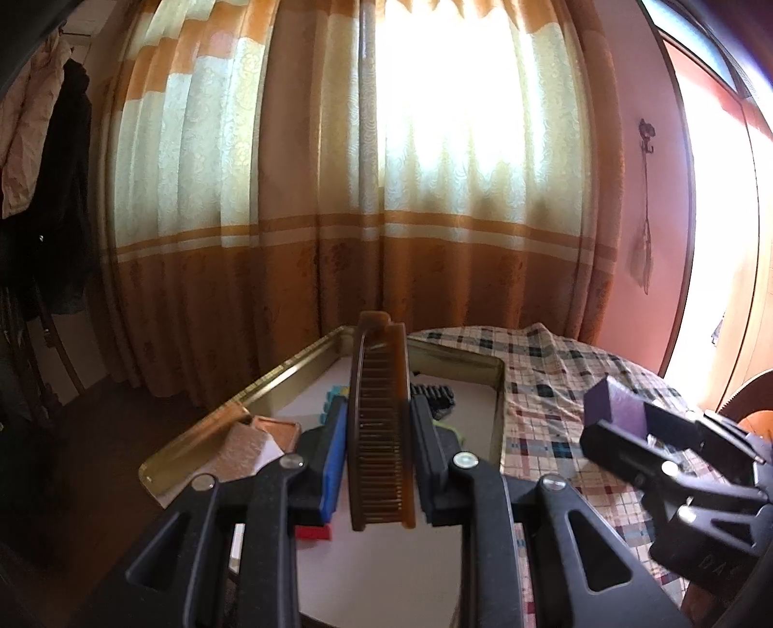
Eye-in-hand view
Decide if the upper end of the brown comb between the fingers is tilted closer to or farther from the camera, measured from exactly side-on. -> Farther from the camera.
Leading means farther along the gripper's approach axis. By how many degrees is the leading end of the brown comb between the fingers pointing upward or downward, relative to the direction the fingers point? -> 36 degrees upward.
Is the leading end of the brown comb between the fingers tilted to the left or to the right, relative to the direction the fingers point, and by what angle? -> 0 degrees.
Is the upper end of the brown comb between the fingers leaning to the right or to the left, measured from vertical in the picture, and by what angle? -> 0 degrees.
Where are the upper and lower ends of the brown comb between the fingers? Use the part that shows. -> (379, 311) and (380, 531)
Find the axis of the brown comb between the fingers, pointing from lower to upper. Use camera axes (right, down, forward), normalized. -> [-0.02, -0.75, 0.66]
